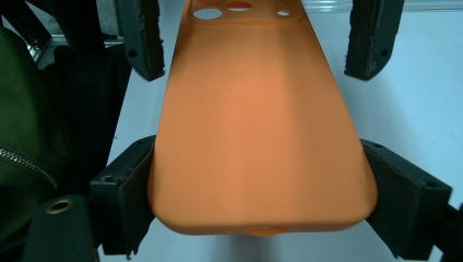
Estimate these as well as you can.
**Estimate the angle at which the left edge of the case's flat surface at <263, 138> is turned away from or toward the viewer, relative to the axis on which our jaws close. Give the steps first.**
Normal (right, down, forward): x=0.02, y=-0.59, z=-0.80
Line between the fingertips: x=1.00, y=0.01, z=0.01
Result: 0 degrees

